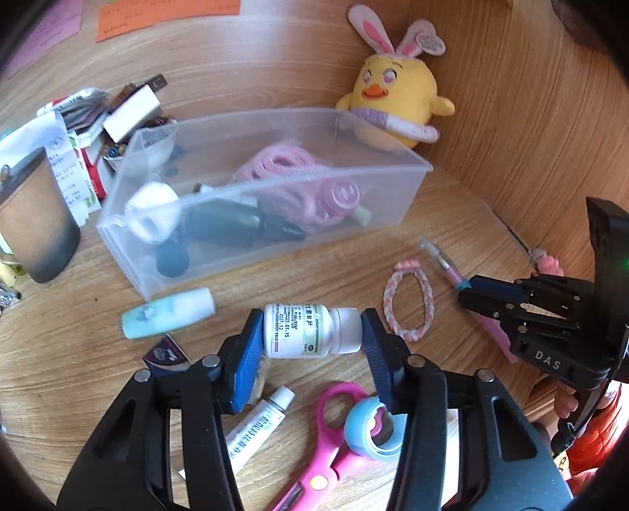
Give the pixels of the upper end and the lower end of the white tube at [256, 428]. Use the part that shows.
[288, 389] and [223, 465]

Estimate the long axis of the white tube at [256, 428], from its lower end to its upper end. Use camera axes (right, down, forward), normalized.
x=0.56, y=-0.60, z=0.57

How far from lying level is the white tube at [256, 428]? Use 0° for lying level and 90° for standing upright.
2 degrees

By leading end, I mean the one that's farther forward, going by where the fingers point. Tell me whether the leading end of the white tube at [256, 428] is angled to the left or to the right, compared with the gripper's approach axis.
To the right

